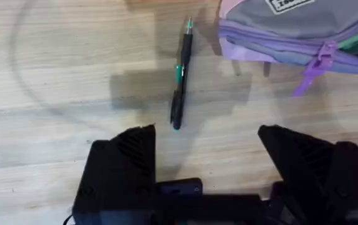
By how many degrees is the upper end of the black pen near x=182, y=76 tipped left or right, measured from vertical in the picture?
9° right
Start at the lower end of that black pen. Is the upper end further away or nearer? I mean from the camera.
nearer
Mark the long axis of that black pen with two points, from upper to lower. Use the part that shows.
x=191, y=17 and x=174, y=129
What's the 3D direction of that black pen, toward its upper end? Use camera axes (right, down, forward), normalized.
x=0.14, y=-0.92, z=-0.38
